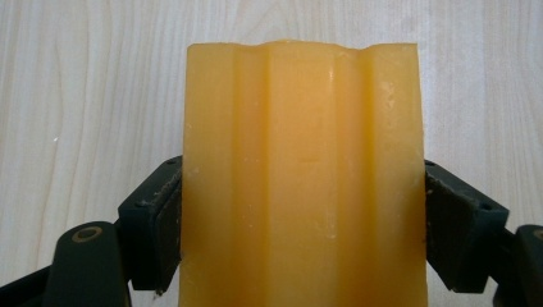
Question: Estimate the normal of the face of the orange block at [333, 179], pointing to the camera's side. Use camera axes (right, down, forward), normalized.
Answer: (0.07, -0.04, -1.00)

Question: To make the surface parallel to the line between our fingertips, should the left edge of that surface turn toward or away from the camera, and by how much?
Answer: turn it 4 degrees away from the camera

